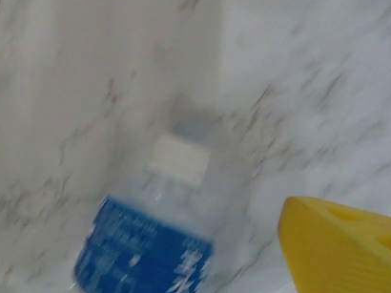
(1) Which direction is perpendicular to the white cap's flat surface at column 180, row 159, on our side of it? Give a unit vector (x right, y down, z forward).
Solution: (-0.07, 0.22, -0.97)
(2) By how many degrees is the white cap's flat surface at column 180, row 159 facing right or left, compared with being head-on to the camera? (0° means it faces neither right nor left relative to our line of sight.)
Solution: left by 6 degrees
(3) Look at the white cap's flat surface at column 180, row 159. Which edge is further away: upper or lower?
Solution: lower
